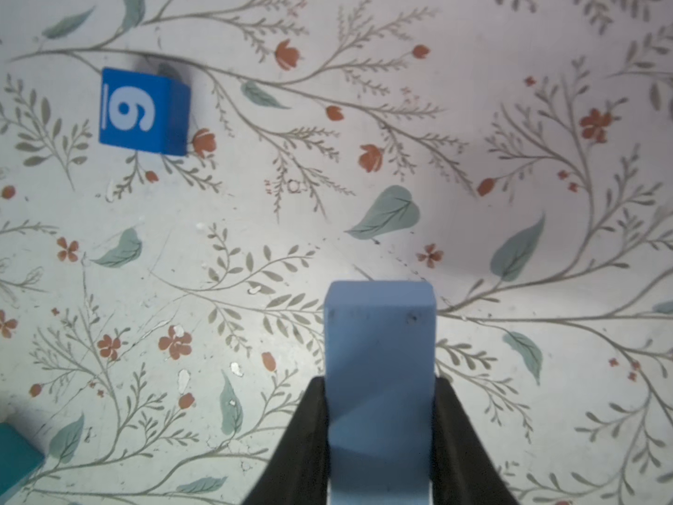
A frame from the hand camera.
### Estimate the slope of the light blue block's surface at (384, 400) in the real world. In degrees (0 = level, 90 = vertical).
5°

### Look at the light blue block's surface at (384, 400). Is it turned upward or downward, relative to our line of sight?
downward

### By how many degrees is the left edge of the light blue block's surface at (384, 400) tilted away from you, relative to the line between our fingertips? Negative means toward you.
0

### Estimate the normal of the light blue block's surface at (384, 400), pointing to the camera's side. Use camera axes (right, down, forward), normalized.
(-0.12, 0.24, -0.96)

